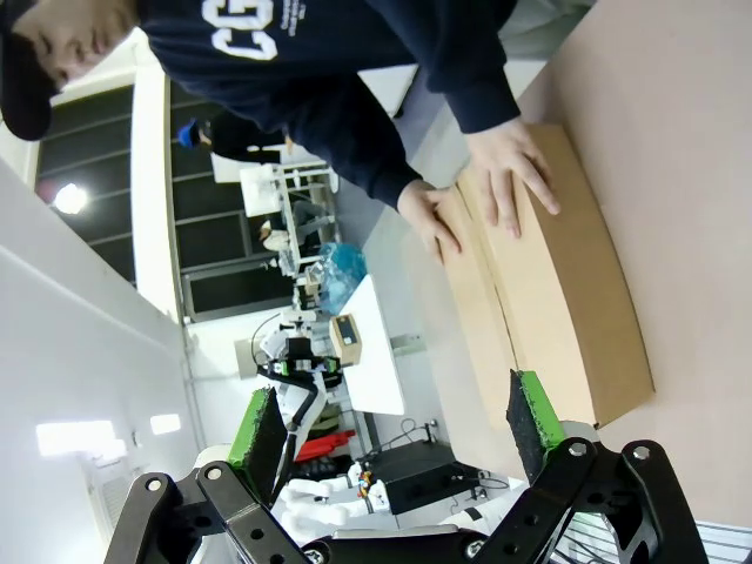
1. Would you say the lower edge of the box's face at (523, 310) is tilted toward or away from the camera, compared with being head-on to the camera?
away from the camera
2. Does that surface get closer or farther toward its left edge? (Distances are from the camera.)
farther
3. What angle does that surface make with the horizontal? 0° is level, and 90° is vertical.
1 degree
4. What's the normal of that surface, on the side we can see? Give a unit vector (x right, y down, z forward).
(-0.95, 0.16, -0.28)
